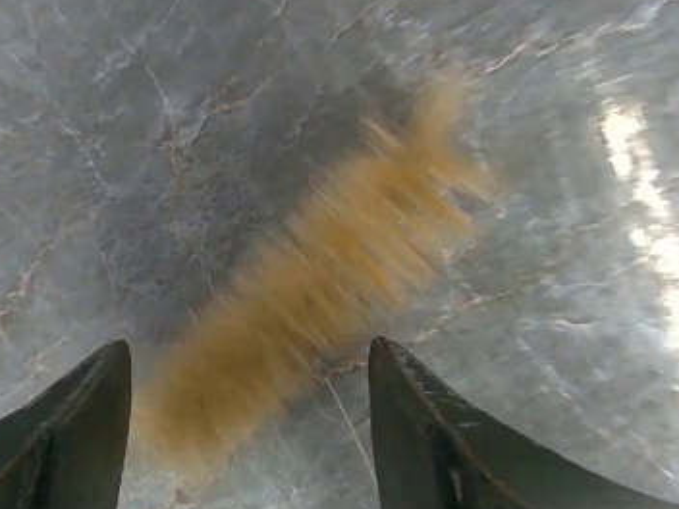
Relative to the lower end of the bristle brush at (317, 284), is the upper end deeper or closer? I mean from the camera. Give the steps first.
Ends: upper (486, 105); lower (150, 460)
Axis, lower to upper (right, down, forward): [0.67, -0.71, -0.23]
Result: Closer.

